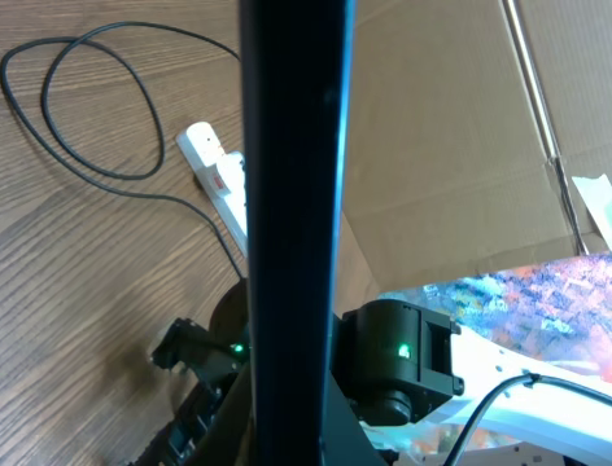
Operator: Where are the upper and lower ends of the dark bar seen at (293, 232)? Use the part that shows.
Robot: (293, 0) and (293, 464)
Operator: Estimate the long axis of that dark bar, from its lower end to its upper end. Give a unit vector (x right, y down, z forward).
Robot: [0.01, -0.92, -0.40]
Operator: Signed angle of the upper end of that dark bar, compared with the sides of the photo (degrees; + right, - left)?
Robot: 0
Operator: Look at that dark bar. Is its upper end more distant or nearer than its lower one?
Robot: nearer
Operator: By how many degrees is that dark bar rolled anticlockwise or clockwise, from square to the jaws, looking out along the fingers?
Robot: 1° anticlockwise
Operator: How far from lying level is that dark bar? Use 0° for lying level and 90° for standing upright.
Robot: 26°
